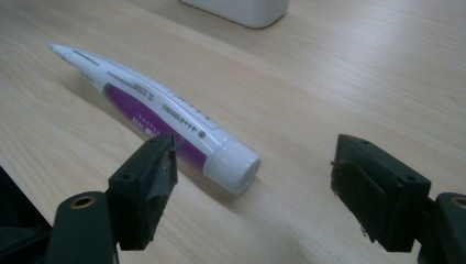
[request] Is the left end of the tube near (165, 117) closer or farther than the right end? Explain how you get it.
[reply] Ends: left (54, 38); right (253, 178)
Axis, right to left (right, down, forward): [-0.79, -0.50, 0.36]
Result: Farther.
